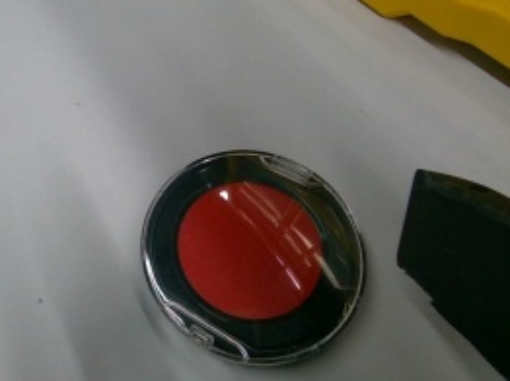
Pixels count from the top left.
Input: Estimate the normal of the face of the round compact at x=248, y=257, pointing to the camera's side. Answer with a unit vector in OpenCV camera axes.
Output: x=0.14, y=-0.43, z=-0.89
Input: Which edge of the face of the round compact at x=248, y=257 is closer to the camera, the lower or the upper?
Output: lower
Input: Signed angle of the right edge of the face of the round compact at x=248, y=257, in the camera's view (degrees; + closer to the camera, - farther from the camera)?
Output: -8
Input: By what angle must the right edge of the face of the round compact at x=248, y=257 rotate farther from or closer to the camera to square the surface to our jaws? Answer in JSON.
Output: {"turn": "farther", "degrees": 5}
